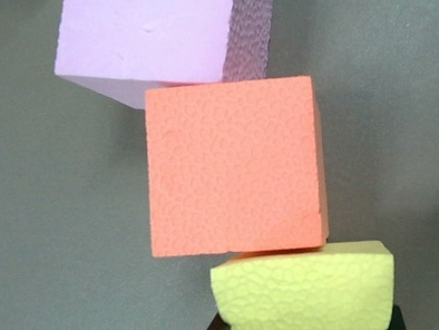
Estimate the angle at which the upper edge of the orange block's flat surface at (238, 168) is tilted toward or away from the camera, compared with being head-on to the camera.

7° away.

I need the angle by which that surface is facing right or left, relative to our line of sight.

13° left.

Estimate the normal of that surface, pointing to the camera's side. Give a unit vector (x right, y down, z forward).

(-0.27, -0.12, -0.95)

